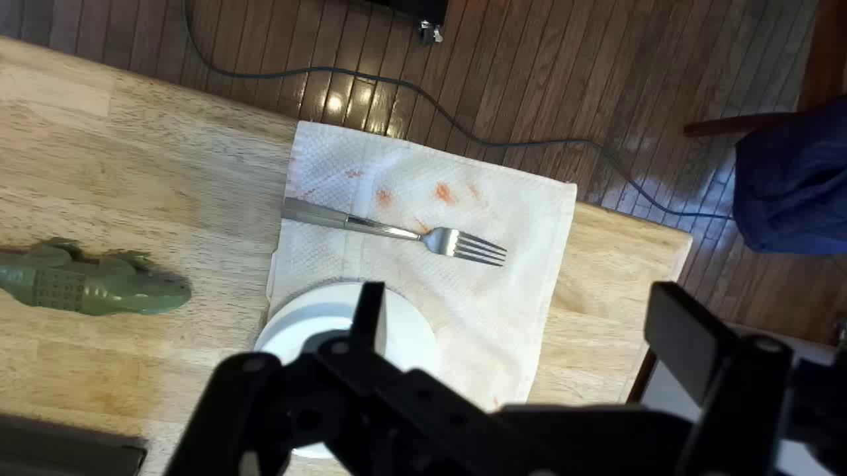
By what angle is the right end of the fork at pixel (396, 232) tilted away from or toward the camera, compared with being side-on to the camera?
Away from the camera by 8°
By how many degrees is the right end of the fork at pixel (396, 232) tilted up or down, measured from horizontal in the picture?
Down by 12°
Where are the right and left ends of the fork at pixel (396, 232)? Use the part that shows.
(506, 255) and (282, 208)
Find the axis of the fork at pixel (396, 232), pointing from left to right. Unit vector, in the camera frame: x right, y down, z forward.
[0.96, 0.20, 0.19]
